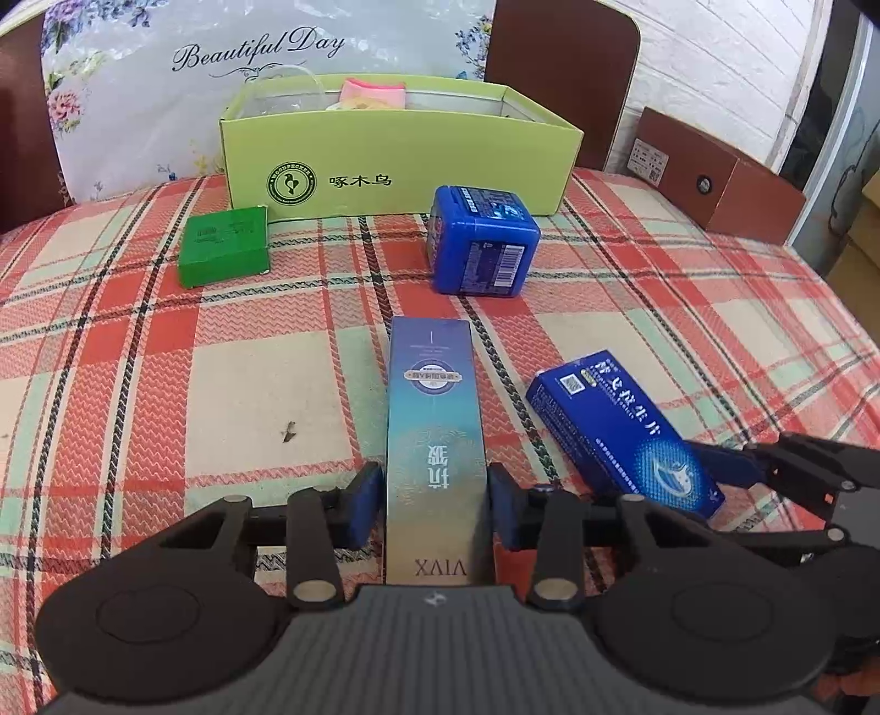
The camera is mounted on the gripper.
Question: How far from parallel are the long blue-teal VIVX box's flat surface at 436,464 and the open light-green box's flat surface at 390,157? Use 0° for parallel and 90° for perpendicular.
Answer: 88°

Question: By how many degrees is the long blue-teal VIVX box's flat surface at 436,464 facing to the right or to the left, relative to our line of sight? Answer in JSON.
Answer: {"direction": "right", "degrees": 7}

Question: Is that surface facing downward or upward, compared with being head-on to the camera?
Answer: up

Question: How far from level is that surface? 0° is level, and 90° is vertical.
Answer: 2°

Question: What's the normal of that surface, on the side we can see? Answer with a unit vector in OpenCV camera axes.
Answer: (0.12, -0.66, -0.75)

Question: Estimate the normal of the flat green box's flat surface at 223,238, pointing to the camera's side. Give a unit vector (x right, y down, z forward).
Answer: (0.16, -0.64, -0.75)

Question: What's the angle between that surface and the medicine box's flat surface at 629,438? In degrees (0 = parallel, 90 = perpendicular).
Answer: 3°

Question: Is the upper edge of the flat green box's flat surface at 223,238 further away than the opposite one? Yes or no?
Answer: yes

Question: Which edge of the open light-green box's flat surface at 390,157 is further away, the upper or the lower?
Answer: lower

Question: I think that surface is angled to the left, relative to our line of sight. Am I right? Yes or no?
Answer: no

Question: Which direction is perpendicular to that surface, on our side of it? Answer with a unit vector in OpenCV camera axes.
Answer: (0.27, 0.77, -0.59)

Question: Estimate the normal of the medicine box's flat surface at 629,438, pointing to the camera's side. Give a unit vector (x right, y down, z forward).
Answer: (0.15, -0.68, -0.72)

